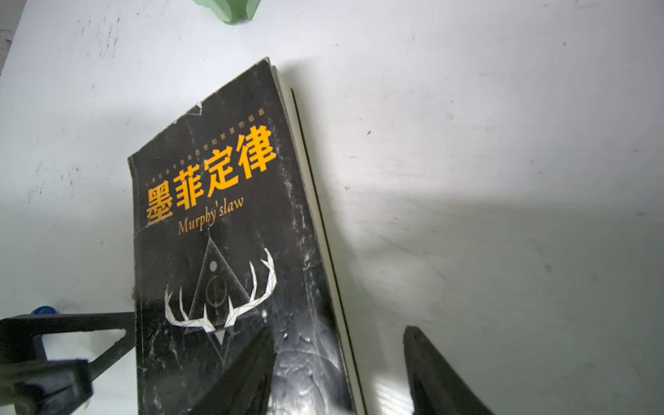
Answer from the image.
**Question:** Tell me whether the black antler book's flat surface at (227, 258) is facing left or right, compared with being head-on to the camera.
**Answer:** left

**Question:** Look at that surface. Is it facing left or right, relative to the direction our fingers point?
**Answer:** left

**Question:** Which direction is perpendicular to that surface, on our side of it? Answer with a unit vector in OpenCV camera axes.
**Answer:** [-0.37, -0.13, -0.92]

